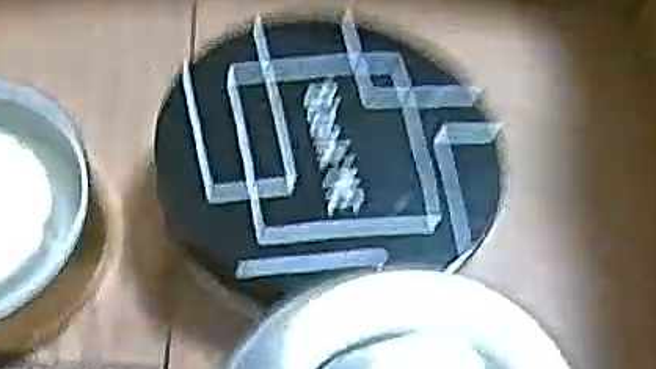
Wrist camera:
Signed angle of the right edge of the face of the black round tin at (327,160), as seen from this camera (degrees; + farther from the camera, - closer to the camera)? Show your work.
Normal (right, down, forward): x=0.04, y=-0.49, z=-0.87
Result: 3
